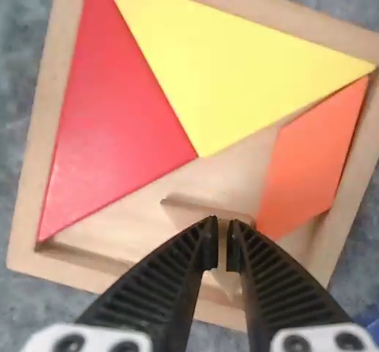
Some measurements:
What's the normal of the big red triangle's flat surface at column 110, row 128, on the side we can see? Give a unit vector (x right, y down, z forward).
(-0.14, 0.15, -0.98)
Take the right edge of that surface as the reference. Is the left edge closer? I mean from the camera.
no
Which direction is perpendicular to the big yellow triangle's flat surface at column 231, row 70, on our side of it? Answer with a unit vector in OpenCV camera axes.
(-0.14, 0.19, -0.97)
